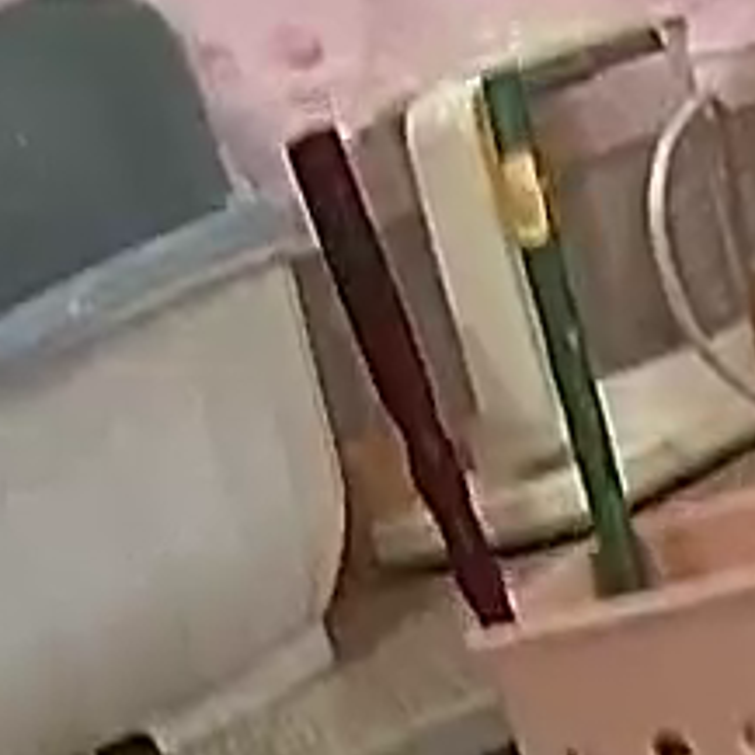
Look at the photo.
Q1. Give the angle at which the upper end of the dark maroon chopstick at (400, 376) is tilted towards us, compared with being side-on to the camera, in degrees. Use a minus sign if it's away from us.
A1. 5

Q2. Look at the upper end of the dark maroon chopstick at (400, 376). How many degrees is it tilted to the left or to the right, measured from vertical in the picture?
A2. left by 21°

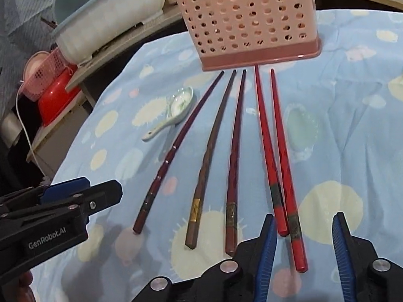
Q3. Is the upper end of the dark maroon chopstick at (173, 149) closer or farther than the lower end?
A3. farther

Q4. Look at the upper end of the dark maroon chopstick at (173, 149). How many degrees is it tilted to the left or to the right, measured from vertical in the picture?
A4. right by 28°

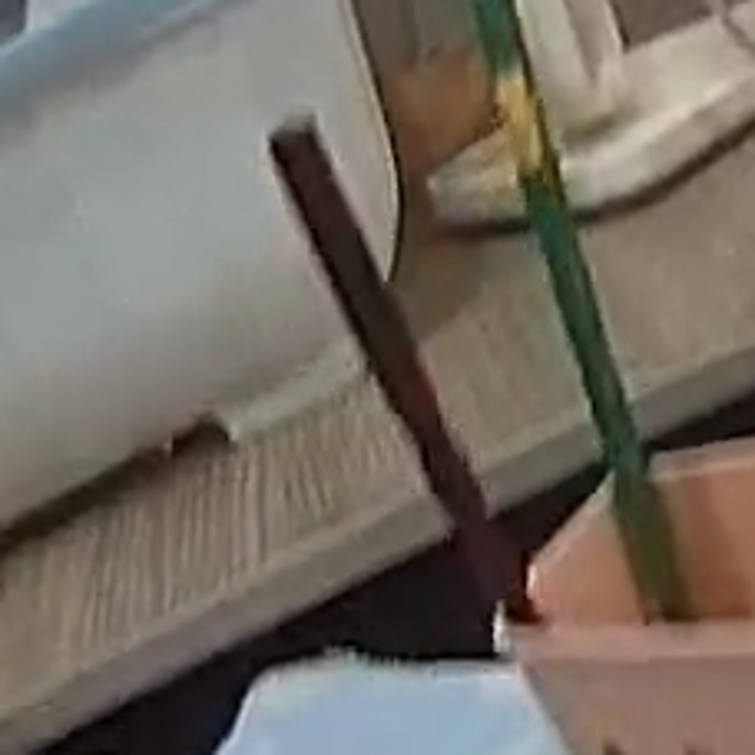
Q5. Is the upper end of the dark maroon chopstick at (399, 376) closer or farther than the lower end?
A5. closer

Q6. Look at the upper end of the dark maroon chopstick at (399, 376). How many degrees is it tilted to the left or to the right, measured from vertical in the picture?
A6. left by 25°

